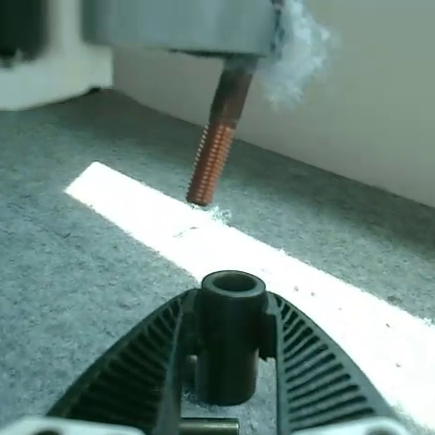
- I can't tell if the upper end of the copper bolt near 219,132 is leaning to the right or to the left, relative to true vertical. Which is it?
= right
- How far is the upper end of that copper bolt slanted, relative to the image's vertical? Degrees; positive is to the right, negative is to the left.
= 18
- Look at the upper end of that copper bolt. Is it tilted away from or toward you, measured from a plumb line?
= away
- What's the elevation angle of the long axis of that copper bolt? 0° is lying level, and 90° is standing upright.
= 62 degrees
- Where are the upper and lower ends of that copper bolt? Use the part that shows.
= 244,55 and 195,204
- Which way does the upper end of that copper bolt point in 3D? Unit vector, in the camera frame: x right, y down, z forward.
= x=0.32, y=-0.94, z=-0.15
